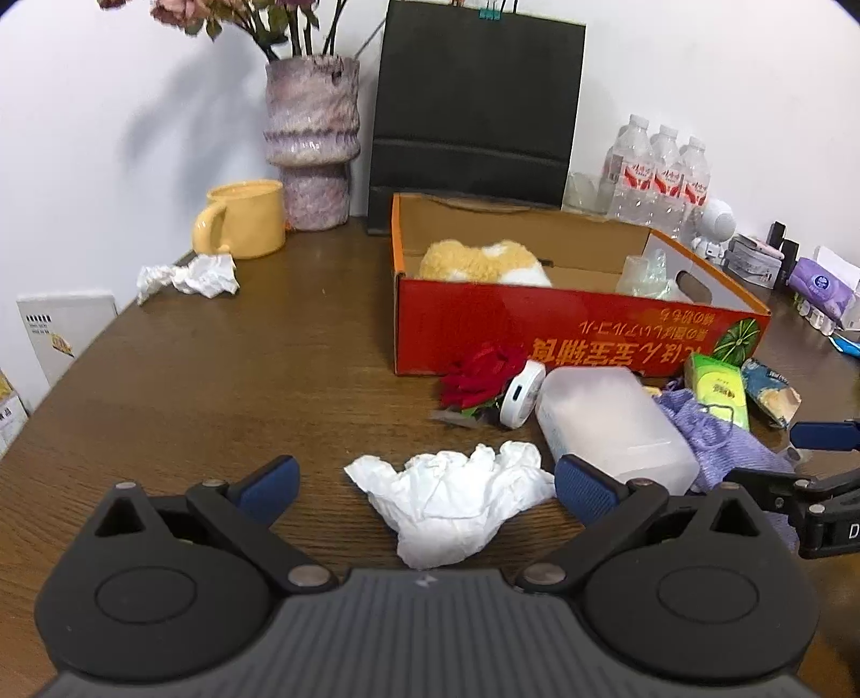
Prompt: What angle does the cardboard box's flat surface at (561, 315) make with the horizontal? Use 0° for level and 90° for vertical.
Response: 87°

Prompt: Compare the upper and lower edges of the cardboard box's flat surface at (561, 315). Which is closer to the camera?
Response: Upper

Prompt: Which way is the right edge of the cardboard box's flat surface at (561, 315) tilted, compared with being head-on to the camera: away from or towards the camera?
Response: Away

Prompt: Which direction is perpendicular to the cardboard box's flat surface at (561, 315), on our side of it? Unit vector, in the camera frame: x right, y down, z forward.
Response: (0.10, 0.60, -0.79)

